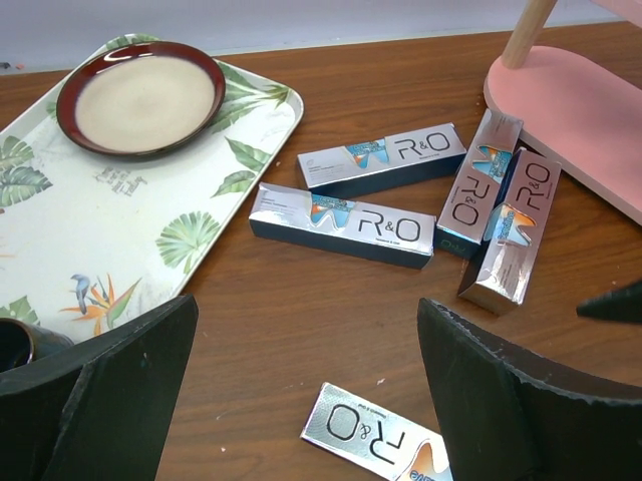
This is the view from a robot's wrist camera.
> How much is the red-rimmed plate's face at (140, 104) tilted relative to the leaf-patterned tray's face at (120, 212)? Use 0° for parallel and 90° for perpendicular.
1 degree
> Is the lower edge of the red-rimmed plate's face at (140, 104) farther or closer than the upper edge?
Closer
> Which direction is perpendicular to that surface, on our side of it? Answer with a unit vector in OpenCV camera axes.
(0.02, -0.45, -0.89)
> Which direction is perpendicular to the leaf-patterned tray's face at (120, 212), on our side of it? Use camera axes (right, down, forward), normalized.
(0.02, -0.46, -0.89)
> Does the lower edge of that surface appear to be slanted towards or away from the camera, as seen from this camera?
Towards
